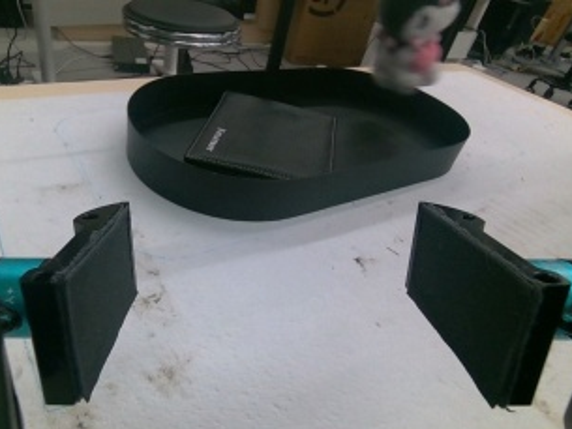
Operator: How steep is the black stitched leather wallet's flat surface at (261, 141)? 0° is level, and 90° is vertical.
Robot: 2°
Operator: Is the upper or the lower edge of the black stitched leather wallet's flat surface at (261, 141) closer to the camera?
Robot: The lower edge
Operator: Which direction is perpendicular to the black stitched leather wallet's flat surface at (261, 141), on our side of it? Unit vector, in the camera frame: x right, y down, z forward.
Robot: x=0.23, y=-0.75, z=-0.62
